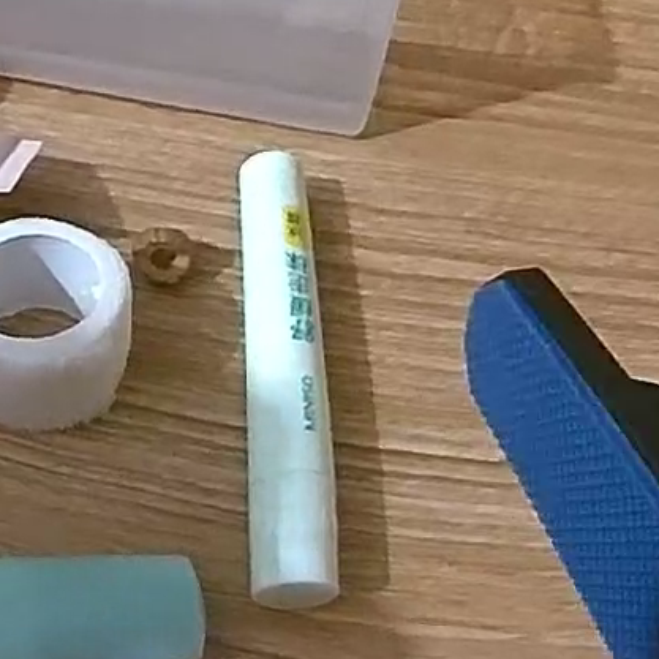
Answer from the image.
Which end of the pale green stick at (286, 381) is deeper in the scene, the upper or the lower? The upper end.
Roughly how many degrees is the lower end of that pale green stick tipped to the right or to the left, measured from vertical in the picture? 4 degrees to the right.
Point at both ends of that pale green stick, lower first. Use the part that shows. (296, 610) and (267, 151)
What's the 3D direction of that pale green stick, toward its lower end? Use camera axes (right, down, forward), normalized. x=0.10, y=0.83, z=-0.55
